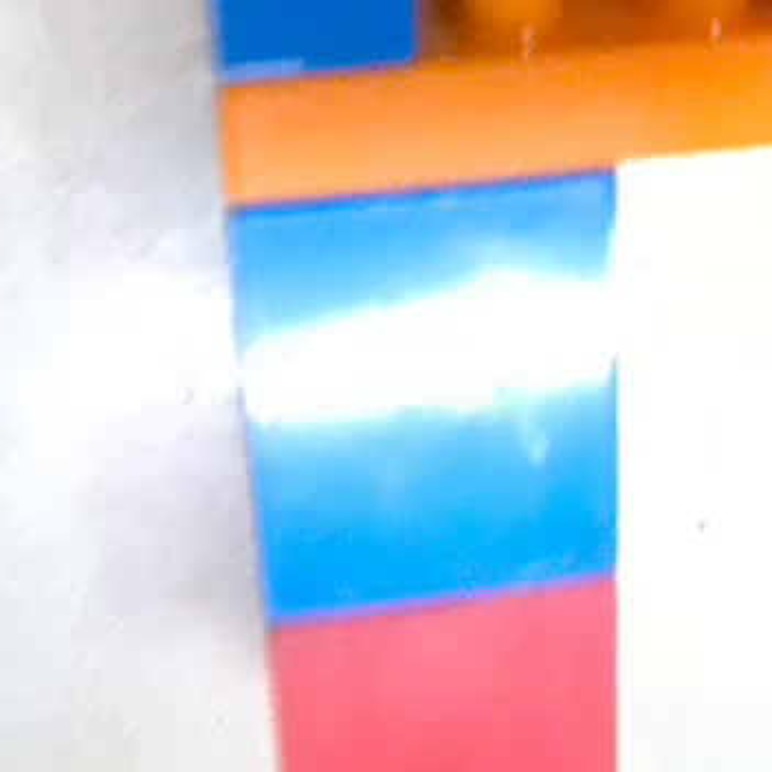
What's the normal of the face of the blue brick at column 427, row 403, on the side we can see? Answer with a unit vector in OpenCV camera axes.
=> (0.09, 0.55, -0.83)
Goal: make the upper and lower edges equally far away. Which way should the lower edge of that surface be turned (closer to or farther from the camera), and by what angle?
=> Turn it 34 deg closer to the camera.
